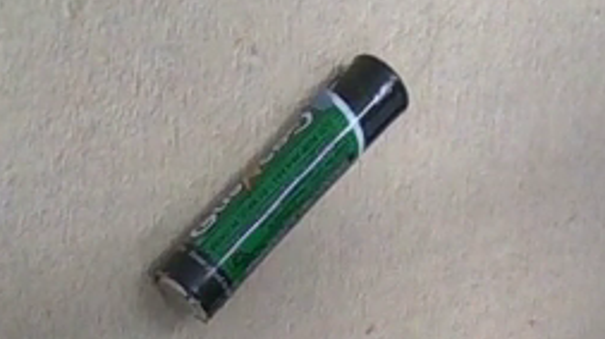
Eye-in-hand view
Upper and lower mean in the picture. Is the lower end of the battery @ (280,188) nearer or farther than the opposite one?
nearer

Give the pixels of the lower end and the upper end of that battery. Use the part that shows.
(174,301) and (392,69)

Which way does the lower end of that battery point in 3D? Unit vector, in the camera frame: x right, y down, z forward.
(-0.65, 0.66, -0.37)

